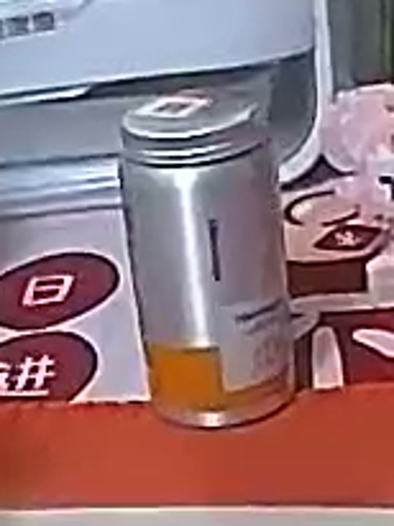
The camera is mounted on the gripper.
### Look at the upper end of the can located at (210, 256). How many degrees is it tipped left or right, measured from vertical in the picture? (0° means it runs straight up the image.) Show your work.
Ends: upper (189, 89); lower (232, 424)
Result: left by 7 degrees

